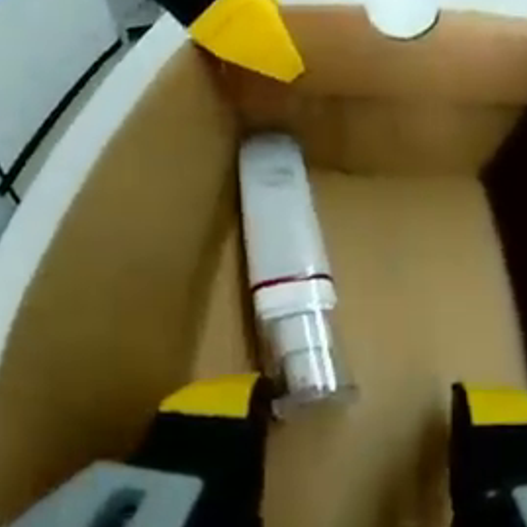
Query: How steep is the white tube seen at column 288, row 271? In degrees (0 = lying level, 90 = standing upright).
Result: 1°.
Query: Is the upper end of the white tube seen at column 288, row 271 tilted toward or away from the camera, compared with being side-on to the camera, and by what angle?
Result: Away by 39°.
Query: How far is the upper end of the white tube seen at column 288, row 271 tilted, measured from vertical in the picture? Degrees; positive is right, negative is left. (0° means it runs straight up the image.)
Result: -8
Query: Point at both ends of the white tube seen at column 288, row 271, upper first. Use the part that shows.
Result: column 271, row 134 and column 311, row 408
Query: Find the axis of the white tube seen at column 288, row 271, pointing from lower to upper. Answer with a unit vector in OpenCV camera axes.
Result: x=-0.07, y=-0.81, z=0.59
